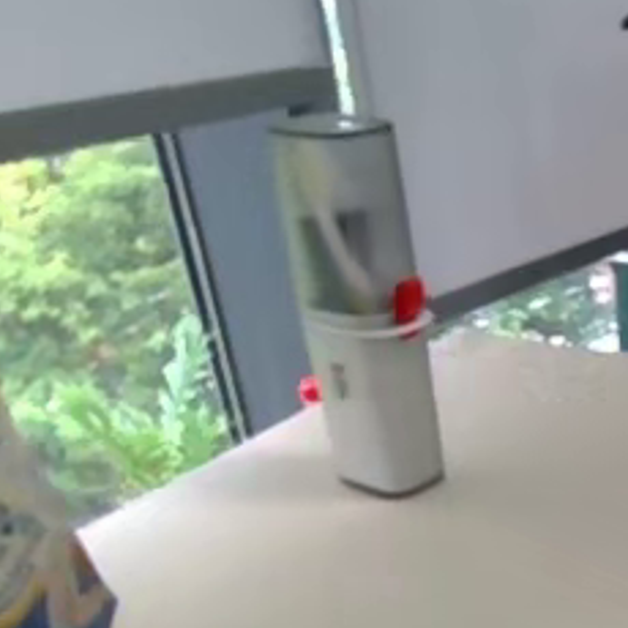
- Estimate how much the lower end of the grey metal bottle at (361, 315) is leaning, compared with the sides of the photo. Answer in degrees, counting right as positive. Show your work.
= Ends: lower (399, 497); upper (319, 115)
Result: 12
